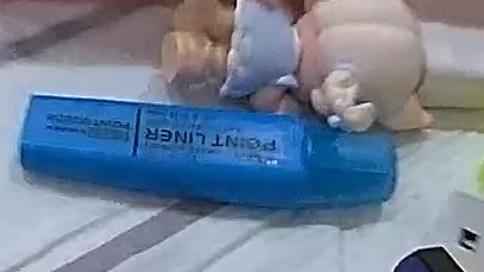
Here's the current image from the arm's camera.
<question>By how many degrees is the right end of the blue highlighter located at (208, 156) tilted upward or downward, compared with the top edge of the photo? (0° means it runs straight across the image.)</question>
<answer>Down by 8 degrees</answer>
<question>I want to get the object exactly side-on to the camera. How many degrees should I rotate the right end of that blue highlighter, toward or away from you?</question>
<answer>Turn it toward me by 6 degrees</answer>
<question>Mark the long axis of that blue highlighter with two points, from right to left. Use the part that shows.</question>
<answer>(397, 179) and (18, 129)</answer>
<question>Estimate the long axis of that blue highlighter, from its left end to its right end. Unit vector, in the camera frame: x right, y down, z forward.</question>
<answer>x=0.98, y=0.13, z=0.13</answer>
